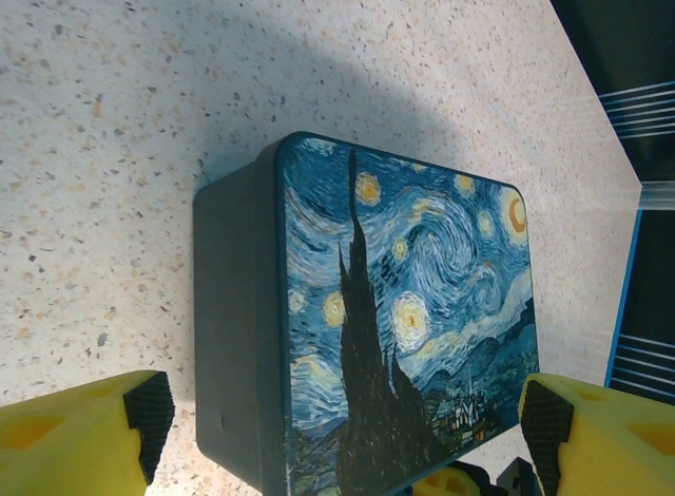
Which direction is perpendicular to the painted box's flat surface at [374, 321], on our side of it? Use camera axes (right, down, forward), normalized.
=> [0.66, 0.00, -0.76]
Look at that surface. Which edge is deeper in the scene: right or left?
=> right
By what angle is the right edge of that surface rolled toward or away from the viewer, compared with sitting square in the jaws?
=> away by 42 deg
